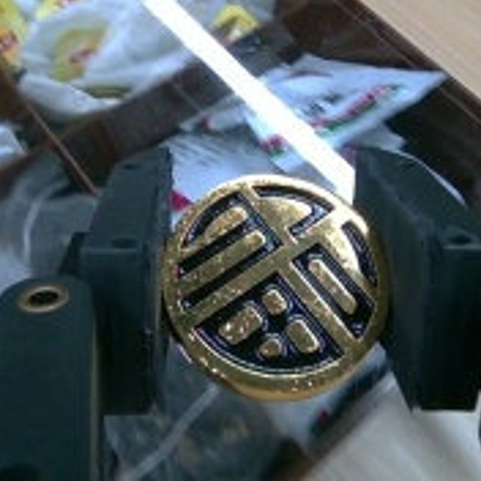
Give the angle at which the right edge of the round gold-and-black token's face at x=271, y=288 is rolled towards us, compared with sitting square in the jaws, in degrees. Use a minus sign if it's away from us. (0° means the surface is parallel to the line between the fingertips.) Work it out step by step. Normal (right, down, forward): [0.00, -0.42, -0.91]
Line between the fingertips: [1.00, 0.00, 0.05]
Result: 3
